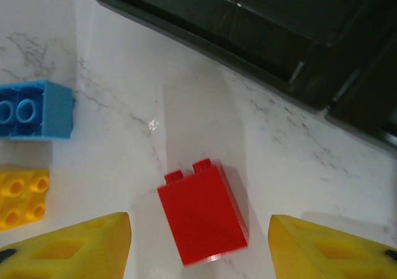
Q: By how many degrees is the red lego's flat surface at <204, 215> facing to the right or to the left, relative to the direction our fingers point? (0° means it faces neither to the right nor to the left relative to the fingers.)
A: 17° to the left
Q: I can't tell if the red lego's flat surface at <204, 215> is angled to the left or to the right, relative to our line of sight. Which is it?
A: To the left
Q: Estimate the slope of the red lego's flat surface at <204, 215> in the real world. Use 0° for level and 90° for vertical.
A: 1°
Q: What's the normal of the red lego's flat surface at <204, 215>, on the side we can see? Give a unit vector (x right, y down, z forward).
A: x=-0.27, y=-0.06, z=-0.96
